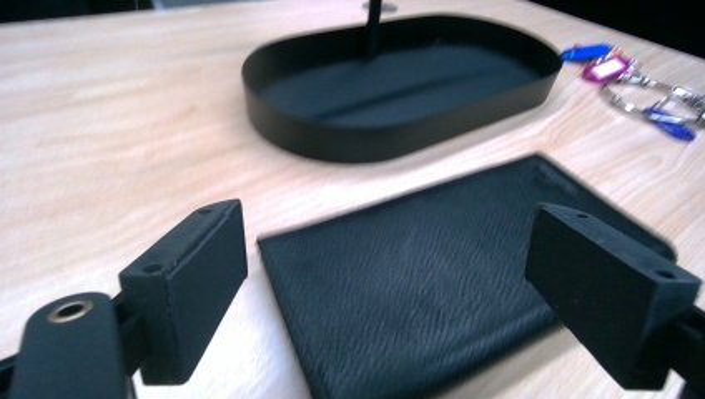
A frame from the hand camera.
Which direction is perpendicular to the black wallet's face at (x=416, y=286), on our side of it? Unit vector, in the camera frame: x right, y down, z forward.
x=0.06, y=-0.72, z=-0.69
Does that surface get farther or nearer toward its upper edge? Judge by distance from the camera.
farther
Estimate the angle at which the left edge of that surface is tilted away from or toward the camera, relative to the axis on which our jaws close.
3 degrees toward the camera
